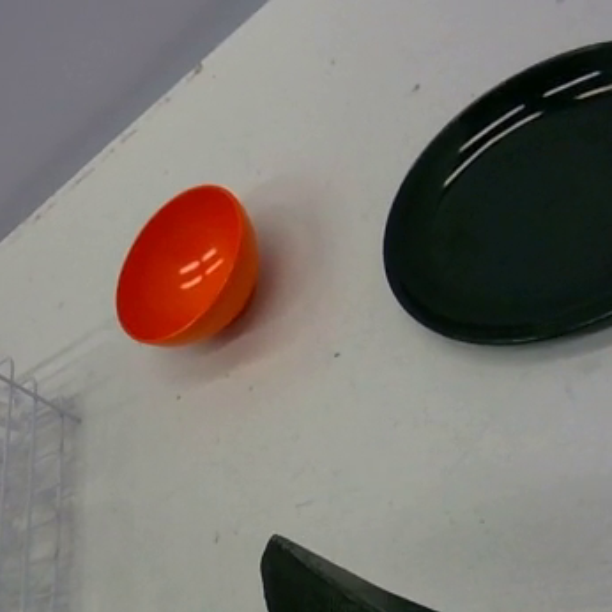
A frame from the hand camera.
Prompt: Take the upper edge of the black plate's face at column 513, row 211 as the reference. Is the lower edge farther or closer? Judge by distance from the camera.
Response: Closer

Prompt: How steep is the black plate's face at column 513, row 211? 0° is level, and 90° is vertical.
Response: 2°

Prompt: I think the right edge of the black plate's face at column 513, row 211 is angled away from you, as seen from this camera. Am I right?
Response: Nope

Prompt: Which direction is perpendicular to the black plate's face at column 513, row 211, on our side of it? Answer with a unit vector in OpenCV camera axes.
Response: x=-0.54, y=-0.42, z=-0.73

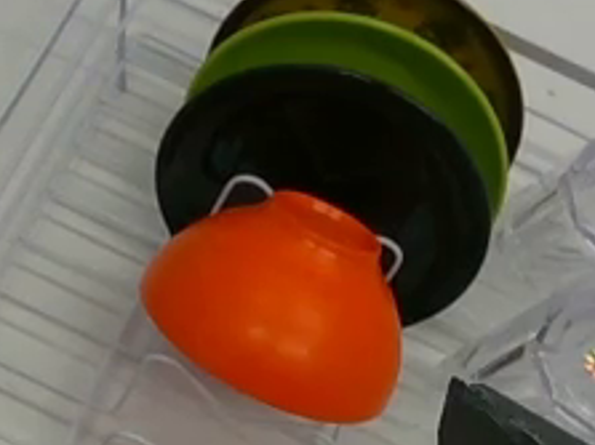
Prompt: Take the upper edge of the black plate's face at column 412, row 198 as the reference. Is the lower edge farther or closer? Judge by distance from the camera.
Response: Farther

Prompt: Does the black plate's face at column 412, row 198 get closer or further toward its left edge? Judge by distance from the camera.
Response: Further

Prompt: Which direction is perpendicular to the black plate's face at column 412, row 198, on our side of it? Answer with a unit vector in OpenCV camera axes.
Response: x=-0.25, y=0.59, z=-0.76

